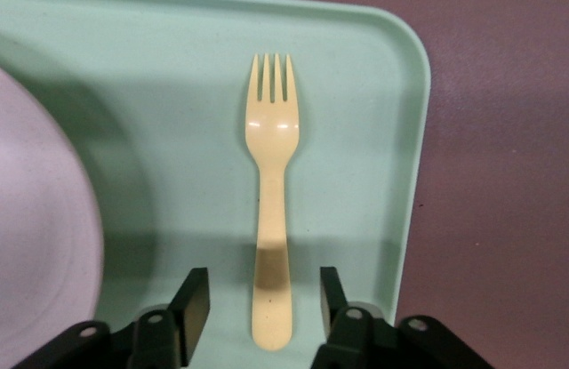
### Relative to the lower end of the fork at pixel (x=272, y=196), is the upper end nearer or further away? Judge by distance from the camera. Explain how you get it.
Ends: upper (x=272, y=54); lower (x=272, y=349)
Axis, lower to upper (right, down, forward): (0.01, -0.97, -0.26)
Result: Nearer

